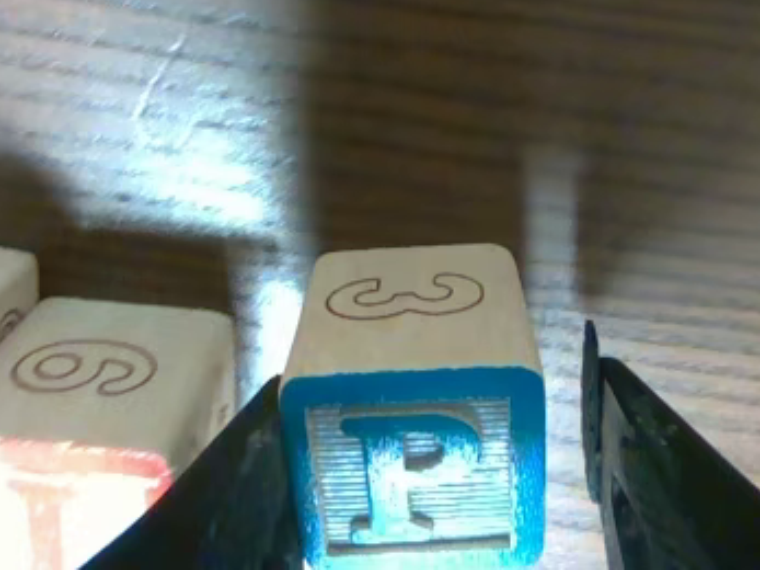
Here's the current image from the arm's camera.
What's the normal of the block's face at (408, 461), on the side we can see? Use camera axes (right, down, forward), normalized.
[-0.04, 0.38, -0.92]
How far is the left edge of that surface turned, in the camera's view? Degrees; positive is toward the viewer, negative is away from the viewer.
0
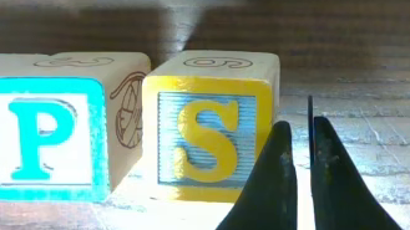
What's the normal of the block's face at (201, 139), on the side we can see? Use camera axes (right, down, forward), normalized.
[-0.23, 0.33, -0.92]
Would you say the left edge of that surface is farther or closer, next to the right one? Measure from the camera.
Farther
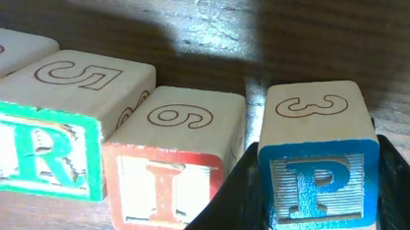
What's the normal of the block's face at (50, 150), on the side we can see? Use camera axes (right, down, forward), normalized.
[-0.27, 0.51, -0.82]
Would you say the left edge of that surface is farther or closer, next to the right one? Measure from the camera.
Farther
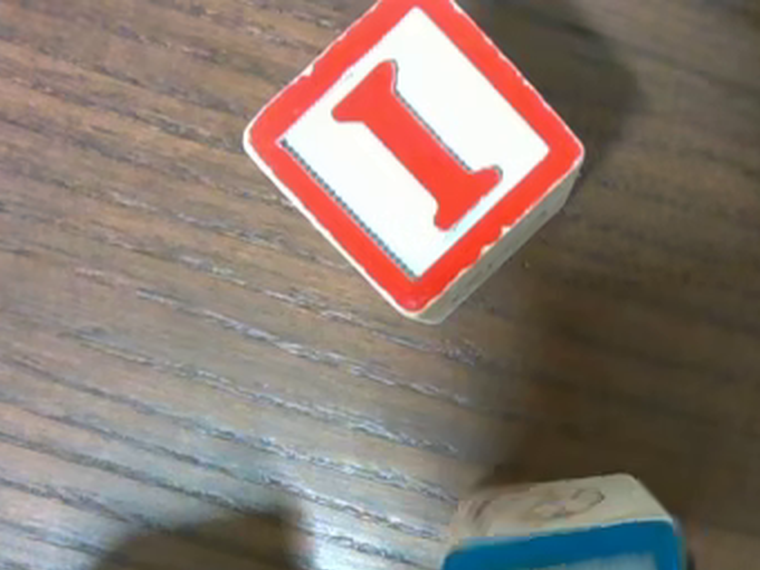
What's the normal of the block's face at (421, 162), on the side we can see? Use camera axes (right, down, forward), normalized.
[-0.14, -0.08, -0.99]
